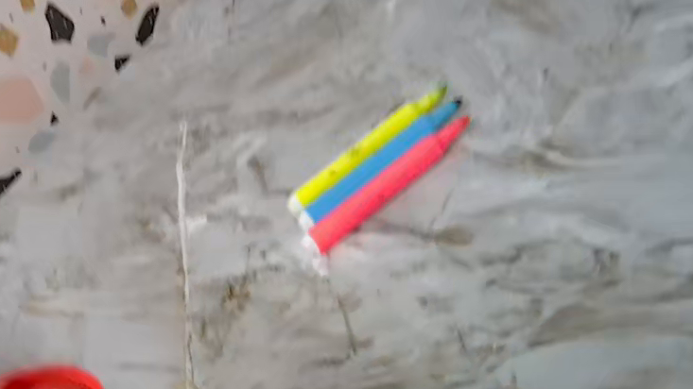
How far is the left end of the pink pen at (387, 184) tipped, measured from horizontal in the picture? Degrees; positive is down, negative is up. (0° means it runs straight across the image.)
39
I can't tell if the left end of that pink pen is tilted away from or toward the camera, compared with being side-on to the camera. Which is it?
Toward
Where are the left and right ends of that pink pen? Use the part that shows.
(314, 244) and (470, 118)
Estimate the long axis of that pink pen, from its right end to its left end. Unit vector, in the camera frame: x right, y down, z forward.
x=-0.75, y=0.58, z=-0.33
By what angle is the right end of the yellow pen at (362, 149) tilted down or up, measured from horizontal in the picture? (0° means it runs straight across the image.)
Up by 38°
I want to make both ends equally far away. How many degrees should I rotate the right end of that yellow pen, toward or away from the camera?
Turn it toward the camera by 22°
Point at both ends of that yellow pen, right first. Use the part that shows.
(445, 84) and (288, 208)
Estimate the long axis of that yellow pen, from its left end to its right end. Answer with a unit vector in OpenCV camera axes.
x=0.75, y=-0.57, z=0.32
